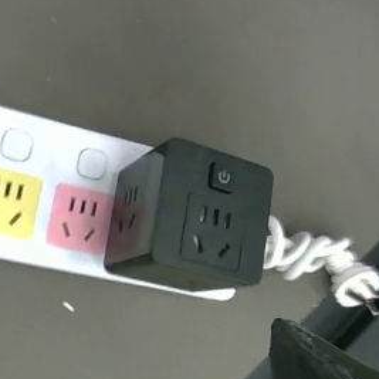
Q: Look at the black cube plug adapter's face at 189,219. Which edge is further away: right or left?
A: The right edge.
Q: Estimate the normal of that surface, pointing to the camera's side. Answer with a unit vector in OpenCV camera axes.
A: [0.45, -0.09, -0.89]
